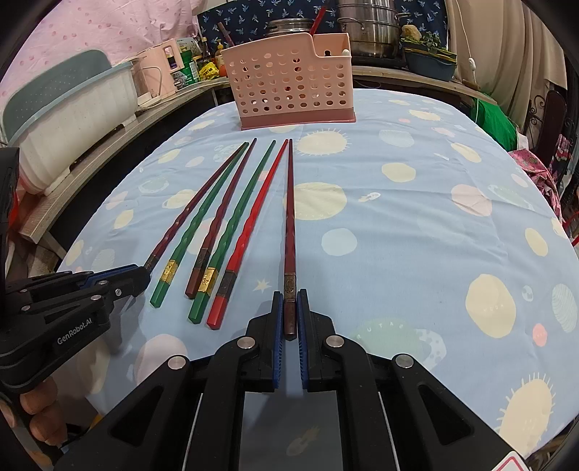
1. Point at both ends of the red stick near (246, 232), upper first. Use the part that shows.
(287, 139) and (212, 328)
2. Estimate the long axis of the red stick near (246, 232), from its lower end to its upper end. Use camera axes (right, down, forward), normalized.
[0.18, -0.74, 0.65]
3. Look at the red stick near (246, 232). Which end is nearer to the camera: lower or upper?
Lower.
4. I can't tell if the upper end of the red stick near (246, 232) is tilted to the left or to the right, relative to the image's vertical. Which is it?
Right.
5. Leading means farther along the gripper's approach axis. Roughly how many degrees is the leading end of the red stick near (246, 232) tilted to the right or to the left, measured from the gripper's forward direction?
Right by 12°.
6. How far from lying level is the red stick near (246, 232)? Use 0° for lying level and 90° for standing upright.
1°.
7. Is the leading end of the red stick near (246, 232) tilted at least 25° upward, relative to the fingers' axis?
Yes.
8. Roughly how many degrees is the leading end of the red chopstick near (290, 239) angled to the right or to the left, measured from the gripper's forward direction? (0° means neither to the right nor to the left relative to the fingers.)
0°.
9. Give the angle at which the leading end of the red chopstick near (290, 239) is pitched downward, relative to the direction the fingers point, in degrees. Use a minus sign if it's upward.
-34
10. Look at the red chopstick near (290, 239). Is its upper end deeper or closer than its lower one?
Deeper.
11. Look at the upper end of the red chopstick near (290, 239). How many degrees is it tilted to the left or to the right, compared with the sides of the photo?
0°.
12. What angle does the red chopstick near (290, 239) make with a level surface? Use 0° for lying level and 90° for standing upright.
1°.
